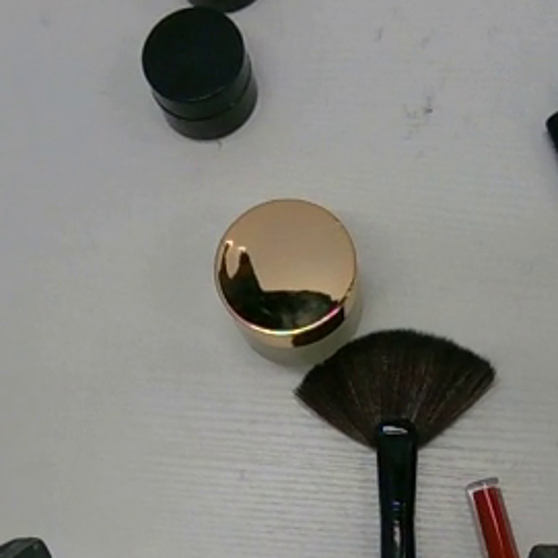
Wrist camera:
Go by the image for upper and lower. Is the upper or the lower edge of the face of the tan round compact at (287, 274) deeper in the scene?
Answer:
upper
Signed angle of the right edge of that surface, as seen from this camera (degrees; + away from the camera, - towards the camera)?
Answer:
-7
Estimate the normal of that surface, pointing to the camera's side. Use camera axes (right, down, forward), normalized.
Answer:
[-0.13, -0.33, -0.94]
